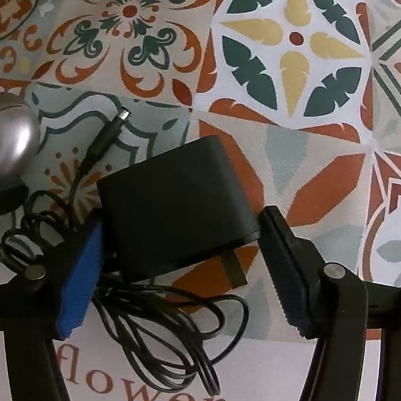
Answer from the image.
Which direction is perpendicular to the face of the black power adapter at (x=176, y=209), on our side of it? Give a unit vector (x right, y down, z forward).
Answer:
x=-0.09, y=-0.10, z=-0.99
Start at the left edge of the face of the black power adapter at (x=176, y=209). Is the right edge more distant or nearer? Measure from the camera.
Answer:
Nearer.
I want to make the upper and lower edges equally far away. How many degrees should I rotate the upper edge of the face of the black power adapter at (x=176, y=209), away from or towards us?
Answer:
Turn it towards us by 4°.
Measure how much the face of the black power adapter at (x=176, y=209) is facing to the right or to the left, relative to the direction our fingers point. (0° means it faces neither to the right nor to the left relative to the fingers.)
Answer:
Left by 10°.
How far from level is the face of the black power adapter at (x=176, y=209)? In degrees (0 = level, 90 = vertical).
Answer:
6°.
